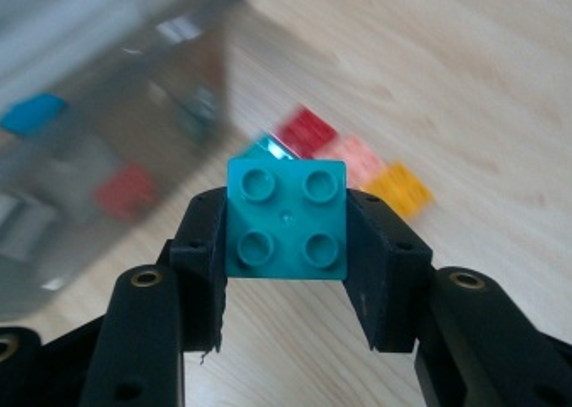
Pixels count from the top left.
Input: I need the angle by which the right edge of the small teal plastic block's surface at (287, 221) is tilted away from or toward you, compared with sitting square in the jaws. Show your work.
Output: Normal (right, down, forward): (0.09, -0.07, -0.99)
Line between the fingertips: (0.99, 0.01, 0.11)
Result: toward by 1°
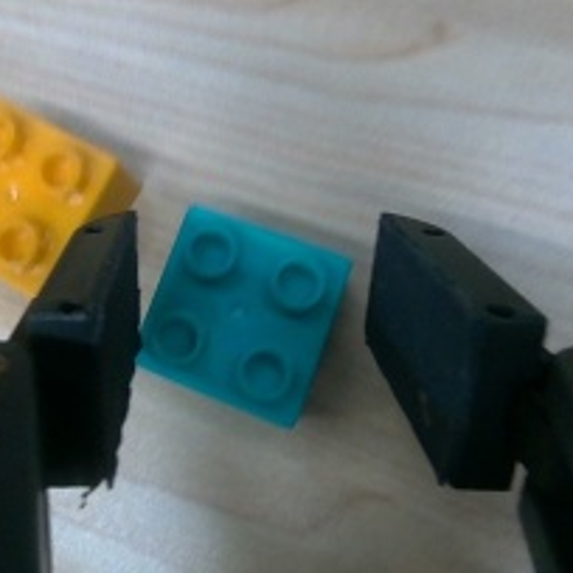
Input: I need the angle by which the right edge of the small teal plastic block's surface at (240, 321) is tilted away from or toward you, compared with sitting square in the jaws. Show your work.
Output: Normal (right, down, forward): (0.04, -0.04, -1.00)
Line between the fingertips: (0.99, 0.00, 0.15)
Result: toward by 6°
